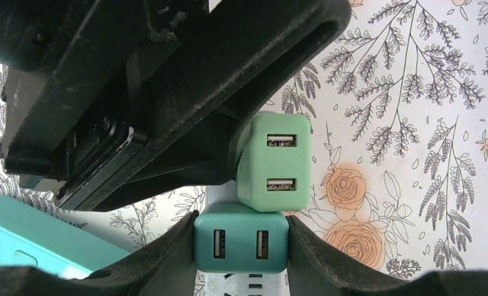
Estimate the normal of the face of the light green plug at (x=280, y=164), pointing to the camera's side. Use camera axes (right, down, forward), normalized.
(0.09, -0.09, -0.99)

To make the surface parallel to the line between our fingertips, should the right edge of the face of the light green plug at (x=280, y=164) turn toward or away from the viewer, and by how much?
turn it toward the viewer by 6°

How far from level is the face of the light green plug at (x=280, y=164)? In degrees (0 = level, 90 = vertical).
6°

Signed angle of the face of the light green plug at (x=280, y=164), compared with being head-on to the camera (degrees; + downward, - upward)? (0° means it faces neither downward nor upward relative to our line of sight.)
-2

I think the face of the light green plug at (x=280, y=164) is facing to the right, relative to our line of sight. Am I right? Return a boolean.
true

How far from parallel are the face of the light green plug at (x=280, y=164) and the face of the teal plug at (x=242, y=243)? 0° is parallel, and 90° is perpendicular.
5°

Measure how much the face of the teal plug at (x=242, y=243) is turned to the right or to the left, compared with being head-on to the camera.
0°

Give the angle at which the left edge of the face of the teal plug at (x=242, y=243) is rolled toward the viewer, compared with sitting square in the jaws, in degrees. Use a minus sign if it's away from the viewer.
1

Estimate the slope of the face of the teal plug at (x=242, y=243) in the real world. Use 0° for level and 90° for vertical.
2°

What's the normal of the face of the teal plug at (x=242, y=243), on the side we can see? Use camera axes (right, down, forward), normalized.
(0.01, -0.08, -1.00)

